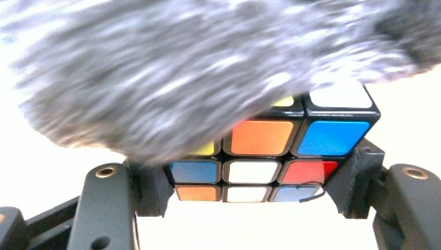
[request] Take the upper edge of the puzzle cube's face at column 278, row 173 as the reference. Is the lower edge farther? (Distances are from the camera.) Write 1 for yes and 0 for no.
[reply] 1
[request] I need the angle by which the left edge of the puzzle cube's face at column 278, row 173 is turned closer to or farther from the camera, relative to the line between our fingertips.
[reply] farther from the camera by 1°
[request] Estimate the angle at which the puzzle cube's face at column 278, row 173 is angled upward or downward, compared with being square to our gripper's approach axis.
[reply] downward by 28°
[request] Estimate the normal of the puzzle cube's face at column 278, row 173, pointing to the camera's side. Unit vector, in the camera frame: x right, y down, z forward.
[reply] x=-0.01, y=0.71, z=-0.70
